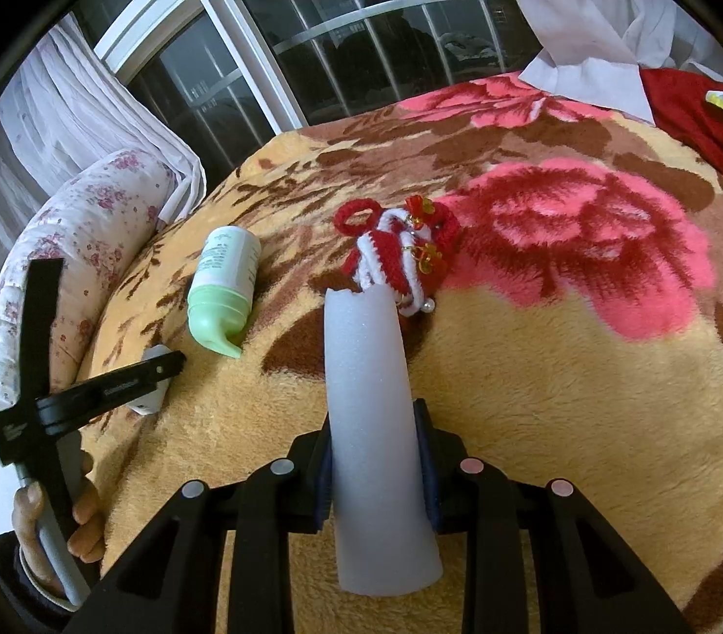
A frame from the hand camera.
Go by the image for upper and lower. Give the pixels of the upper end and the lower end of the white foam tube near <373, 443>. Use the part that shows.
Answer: <357, 287> and <392, 596>
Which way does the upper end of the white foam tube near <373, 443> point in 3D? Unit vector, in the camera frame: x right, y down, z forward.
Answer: (-0.08, -0.85, 0.53)
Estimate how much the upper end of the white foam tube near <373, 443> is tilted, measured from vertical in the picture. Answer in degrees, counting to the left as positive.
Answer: 6
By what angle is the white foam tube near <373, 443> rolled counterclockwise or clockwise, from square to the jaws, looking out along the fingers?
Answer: Counterclockwise by 9 deg
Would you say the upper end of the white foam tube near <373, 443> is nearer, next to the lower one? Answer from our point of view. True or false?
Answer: False
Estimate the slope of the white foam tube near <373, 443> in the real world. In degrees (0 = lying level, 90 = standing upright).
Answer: 8 deg
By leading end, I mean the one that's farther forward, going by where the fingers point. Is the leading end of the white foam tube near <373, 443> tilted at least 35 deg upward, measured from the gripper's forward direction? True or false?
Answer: True
